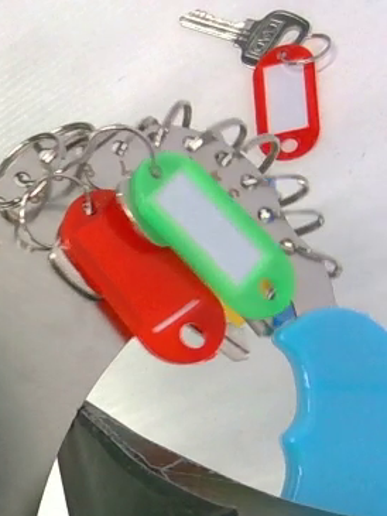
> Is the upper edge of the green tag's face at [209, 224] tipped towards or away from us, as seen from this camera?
Away
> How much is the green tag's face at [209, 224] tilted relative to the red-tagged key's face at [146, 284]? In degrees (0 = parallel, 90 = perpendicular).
7°
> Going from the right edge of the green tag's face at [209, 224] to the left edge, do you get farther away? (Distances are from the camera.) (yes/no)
No
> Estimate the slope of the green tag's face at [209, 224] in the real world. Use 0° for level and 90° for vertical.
27°
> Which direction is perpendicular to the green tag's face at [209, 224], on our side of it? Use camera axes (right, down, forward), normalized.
(0.39, -0.34, -0.86)
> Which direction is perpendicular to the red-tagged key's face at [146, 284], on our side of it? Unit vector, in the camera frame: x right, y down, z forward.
(0.29, -0.28, -0.91)
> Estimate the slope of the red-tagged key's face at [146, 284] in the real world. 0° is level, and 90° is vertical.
21°
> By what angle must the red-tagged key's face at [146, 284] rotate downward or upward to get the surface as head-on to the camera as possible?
Turn it down by 14°
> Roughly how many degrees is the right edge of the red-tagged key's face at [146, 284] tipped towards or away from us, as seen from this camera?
Away by 14°
